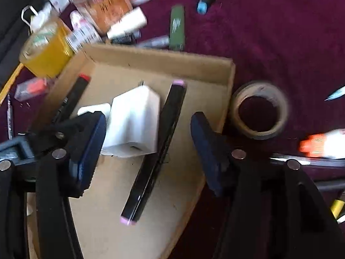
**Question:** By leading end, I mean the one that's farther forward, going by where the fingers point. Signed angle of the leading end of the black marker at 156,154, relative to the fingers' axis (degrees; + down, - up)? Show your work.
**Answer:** Ends: upper 184,81; lower 125,224
Axis, lower to upper (right, down, forward): x=0.32, y=-0.91, z=0.25
Fingers: x=-0.12, y=-0.56, z=0.82
Result: -43

